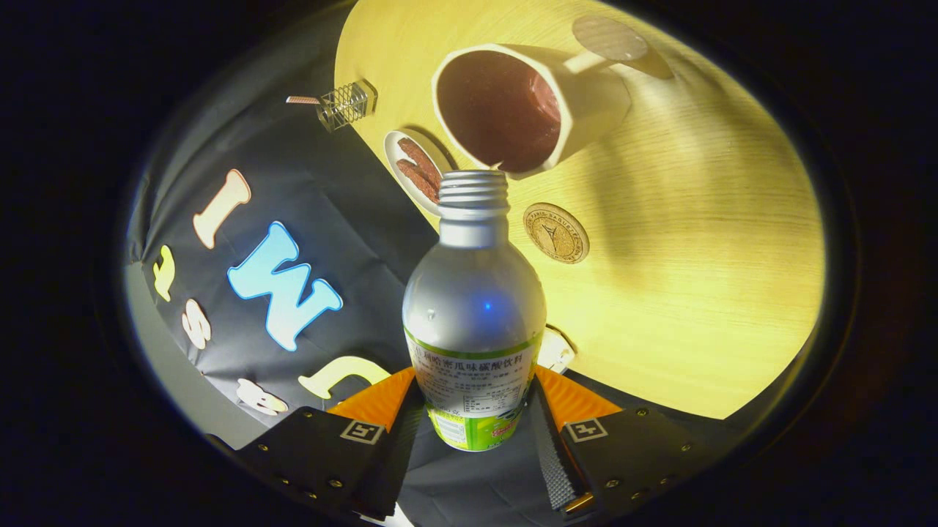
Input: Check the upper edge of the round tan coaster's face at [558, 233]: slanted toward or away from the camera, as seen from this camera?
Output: Toward the camera
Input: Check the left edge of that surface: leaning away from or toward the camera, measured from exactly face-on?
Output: Away from the camera
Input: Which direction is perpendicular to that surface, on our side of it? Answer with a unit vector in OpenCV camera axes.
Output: (-0.69, 0.64, -0.35)
